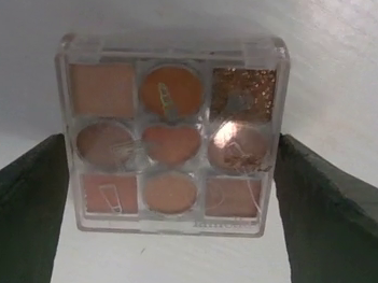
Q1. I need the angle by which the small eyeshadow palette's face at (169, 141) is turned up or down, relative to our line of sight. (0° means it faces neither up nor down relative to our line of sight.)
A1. 34° down

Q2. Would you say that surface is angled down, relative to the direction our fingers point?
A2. no

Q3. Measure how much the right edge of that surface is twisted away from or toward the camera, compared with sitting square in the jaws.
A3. 3° toward

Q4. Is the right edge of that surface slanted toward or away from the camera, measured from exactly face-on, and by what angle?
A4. 4° toward

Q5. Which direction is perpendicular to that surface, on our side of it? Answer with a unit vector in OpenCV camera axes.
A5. x=-0.03, y=0.56, z=-0.83

